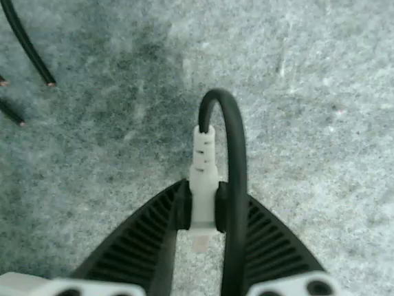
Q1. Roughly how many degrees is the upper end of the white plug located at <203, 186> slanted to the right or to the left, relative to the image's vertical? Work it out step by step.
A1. Ends: upper <203, 125>; lower <204, 251>
Result: 0 deg

